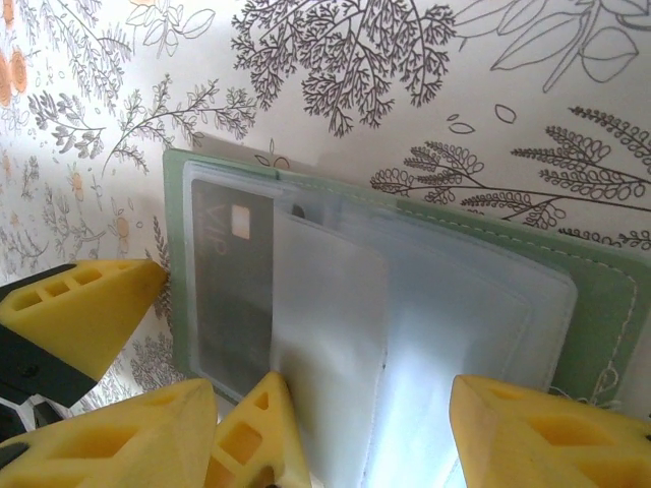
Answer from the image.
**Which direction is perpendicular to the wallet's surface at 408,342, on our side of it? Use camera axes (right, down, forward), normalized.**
x=-0.50, y=0.25, z=-0.83

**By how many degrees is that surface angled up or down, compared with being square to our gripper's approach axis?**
9 deg up.

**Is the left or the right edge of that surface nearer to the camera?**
The right edge.

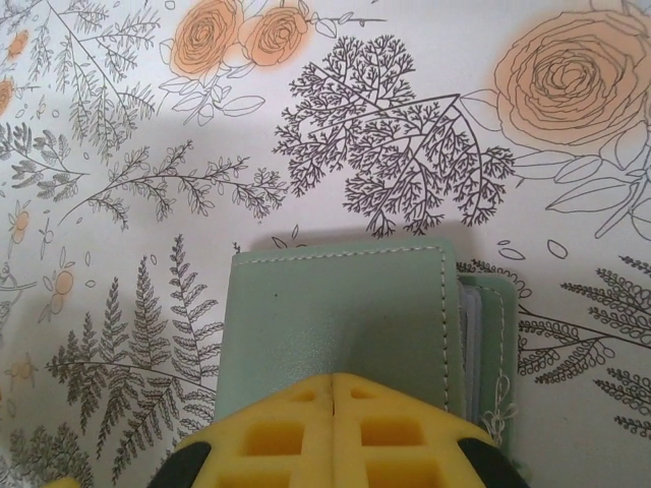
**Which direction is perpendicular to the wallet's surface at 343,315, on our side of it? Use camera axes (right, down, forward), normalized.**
x=-0.40, y=-0.20, z=-0.90

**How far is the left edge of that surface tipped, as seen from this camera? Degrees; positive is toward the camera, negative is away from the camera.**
-21

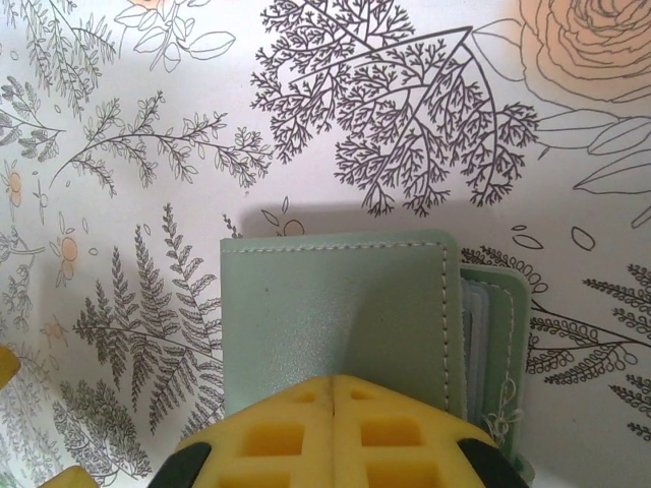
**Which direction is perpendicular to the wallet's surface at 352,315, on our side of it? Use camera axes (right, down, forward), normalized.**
x=-0.43, y=0.04, z=-0.90

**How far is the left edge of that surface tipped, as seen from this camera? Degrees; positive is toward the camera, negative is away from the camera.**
-22

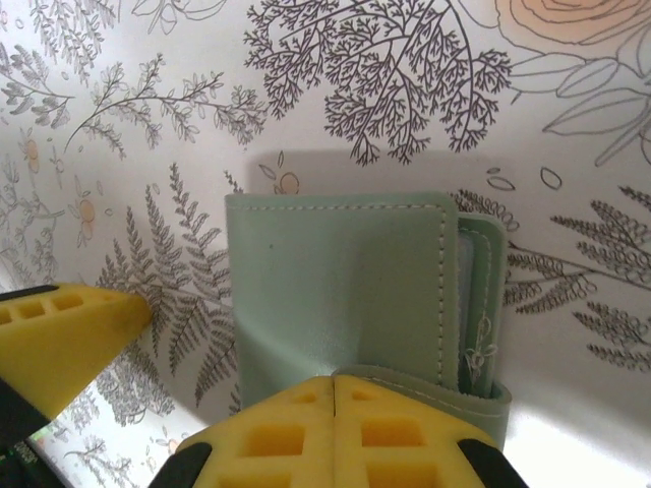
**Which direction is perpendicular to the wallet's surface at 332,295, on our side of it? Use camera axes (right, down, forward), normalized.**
x=-0.57, y=0.14, z=-0.81

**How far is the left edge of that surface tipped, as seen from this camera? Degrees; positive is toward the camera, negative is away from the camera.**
-35

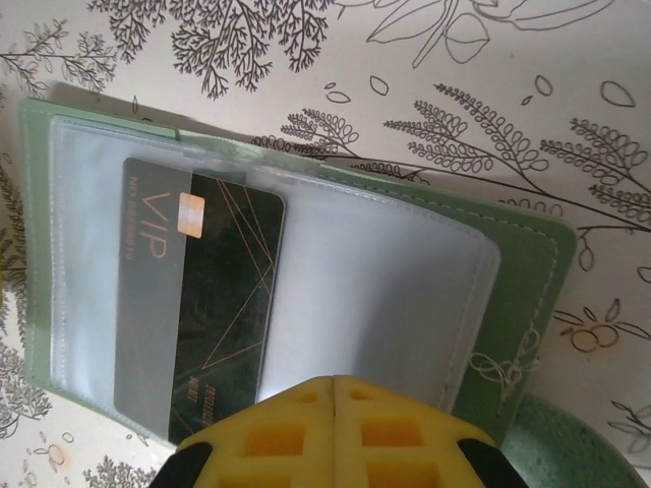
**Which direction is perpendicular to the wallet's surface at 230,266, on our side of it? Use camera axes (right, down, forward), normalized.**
x=-0.38, y=0.16, z=-0.91

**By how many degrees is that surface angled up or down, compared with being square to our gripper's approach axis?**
15 deg up.

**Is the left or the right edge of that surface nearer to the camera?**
The right edge.

